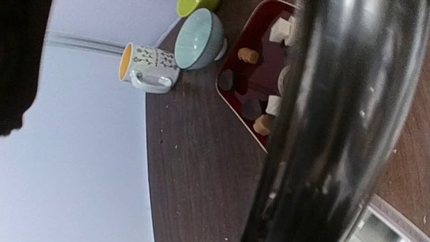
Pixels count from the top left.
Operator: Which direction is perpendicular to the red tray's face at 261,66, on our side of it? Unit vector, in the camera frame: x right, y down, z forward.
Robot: x=-0.78, y=-0.15, z=-0.61
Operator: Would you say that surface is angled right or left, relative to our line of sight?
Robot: Left
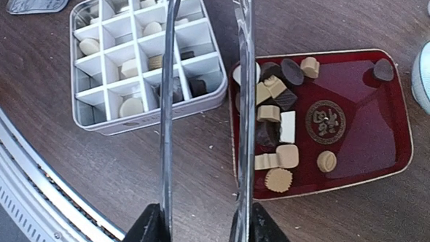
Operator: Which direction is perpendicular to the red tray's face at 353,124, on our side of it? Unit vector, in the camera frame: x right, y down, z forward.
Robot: x=-0.05, y=-0.16, z=-0.99
